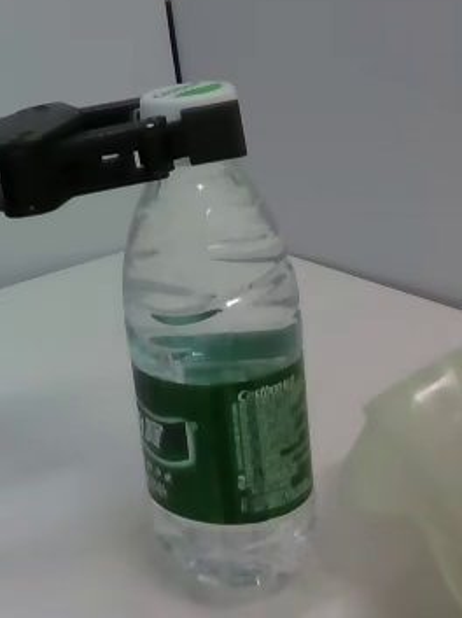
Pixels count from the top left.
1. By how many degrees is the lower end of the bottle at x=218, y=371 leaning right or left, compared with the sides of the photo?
6° right
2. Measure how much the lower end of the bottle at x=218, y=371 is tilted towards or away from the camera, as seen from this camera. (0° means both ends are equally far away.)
19° away from the camera
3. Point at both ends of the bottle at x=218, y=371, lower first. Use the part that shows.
x=241, y=599 and x=197, y=160
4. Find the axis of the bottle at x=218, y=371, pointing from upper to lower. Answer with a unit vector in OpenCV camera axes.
x=0.07, y=0.96, z=0.26
